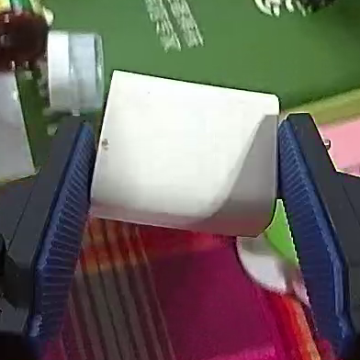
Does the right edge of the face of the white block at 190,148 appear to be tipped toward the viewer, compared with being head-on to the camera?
nope
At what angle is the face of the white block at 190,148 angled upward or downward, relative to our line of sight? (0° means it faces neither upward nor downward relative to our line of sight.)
13 degrees up
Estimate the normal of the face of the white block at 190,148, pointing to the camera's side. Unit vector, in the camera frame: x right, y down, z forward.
[0.12, -0.16, -0.98]
